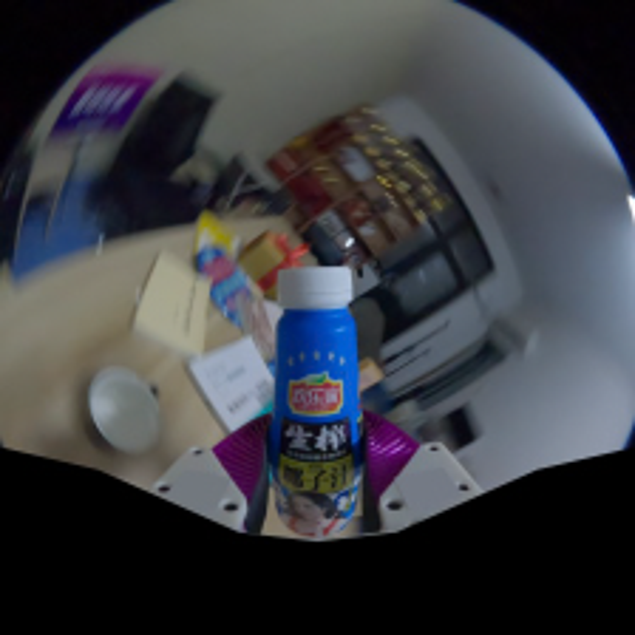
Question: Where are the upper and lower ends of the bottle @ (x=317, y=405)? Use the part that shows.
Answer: (x=319, y=266) and (x=314, y=537)

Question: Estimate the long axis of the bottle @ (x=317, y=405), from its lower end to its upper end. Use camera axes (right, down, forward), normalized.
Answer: (0.02, -1.00, 0.06)

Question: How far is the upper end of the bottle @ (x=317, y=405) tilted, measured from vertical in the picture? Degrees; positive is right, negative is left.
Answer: 1

